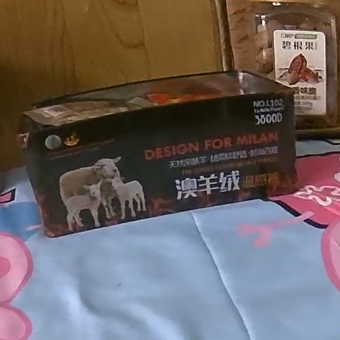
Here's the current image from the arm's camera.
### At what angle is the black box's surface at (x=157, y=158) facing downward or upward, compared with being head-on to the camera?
18 deg down

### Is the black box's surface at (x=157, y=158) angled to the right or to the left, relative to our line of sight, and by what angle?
11 deg right

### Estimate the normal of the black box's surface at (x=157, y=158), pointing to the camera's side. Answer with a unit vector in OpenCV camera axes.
x=0.20, y=0.32, z=-0.93

